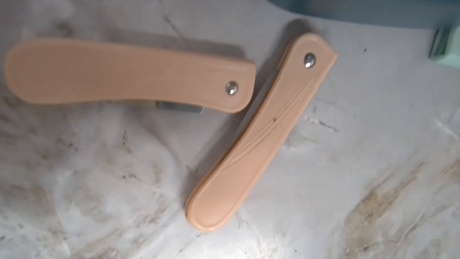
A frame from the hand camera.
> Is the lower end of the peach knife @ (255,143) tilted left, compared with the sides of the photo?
Yes
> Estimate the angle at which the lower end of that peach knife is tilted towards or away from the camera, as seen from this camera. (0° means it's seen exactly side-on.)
7° towards
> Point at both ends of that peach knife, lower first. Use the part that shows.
(198,229) and (323,39)
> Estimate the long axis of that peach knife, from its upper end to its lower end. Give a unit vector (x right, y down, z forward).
x=-0.56, y=0.82, z=-0.10
